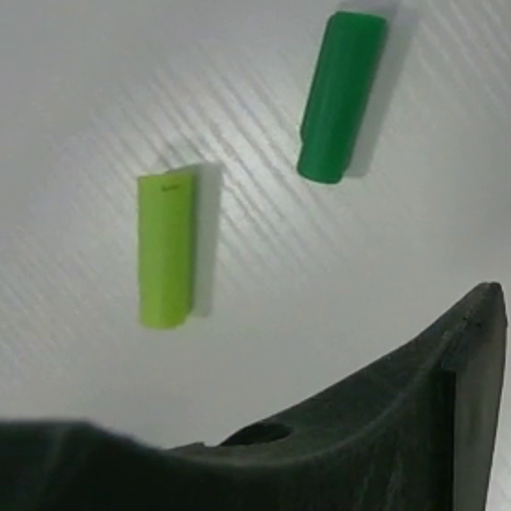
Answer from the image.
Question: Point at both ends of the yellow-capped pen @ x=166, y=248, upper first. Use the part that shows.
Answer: x=169, y=170 and x=163, y=327

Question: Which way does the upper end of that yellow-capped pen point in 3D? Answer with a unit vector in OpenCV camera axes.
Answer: (0.05, -0.94, -0.34)

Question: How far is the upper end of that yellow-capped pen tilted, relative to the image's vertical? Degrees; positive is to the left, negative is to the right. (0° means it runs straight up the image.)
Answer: -2

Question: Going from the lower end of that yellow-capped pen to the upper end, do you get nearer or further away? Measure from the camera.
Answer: nearer

